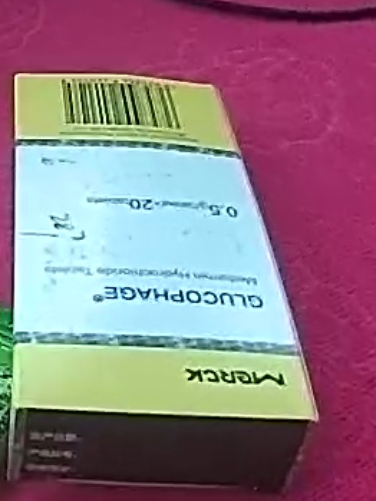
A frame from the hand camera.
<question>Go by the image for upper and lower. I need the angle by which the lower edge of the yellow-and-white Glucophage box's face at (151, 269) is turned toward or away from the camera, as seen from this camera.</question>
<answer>49° toward.</answer>
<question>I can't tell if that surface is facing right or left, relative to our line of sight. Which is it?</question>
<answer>Right.</answer>
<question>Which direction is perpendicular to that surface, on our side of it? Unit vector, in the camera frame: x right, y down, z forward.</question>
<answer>(0.19, -0.75, -0.63)</answer>
